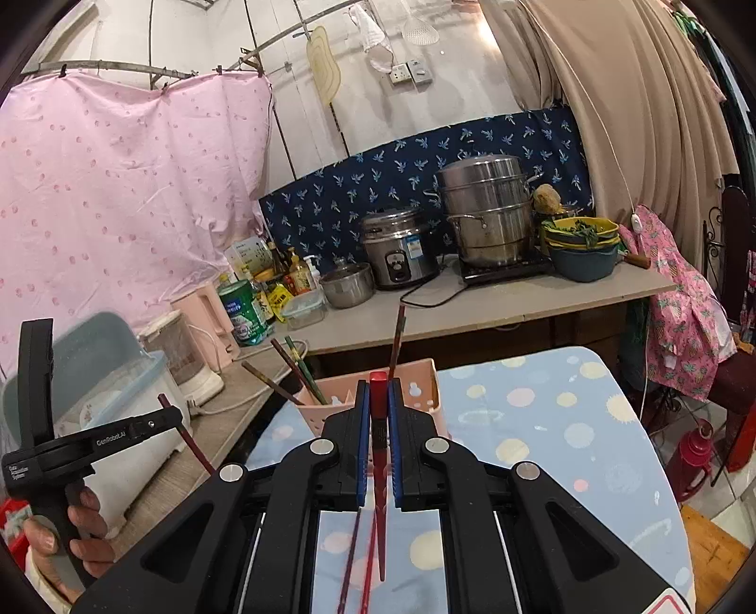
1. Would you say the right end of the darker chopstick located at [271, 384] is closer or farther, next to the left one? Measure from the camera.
farther
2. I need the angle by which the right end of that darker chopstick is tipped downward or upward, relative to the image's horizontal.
down by 36°
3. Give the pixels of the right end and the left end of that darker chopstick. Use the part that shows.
[302, 406] and [241, 362]
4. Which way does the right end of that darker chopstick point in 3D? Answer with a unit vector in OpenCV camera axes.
x=0.62, y=0.65, z=0.43
